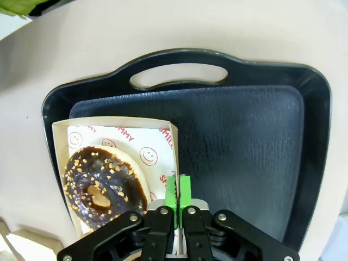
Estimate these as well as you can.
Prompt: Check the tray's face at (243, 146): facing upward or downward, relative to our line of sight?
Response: down

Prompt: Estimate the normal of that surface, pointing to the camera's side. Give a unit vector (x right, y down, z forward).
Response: [-0.09, 0.23, -0.97]

